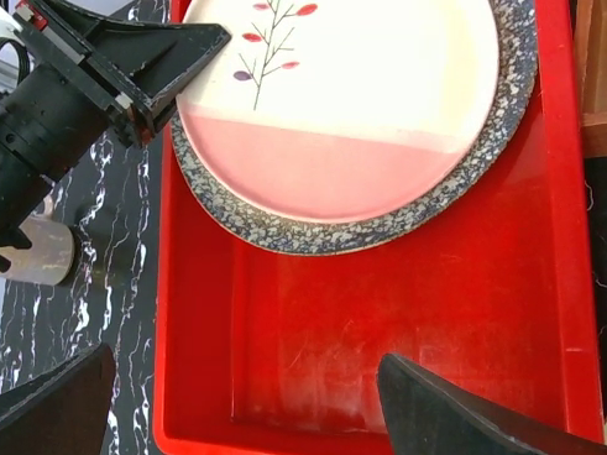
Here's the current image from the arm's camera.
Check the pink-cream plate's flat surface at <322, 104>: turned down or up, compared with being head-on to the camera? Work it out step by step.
Normal (right, down, forward): [-0.02, -0.22, -0.98]
Result: up
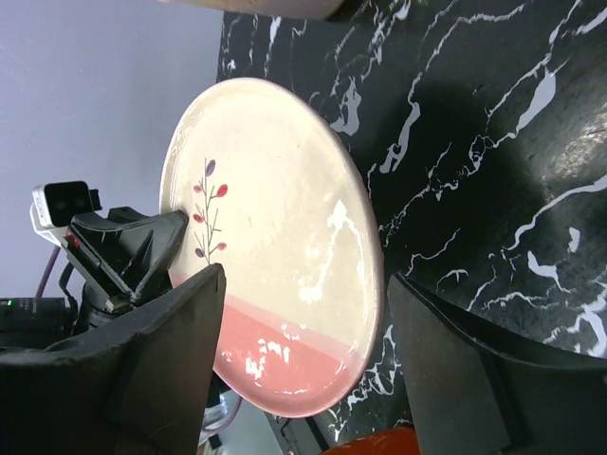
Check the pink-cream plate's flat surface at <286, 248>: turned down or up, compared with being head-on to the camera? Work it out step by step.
Normal (right, down, forward): [-0.71, 0.16, -0.69]
Result: down
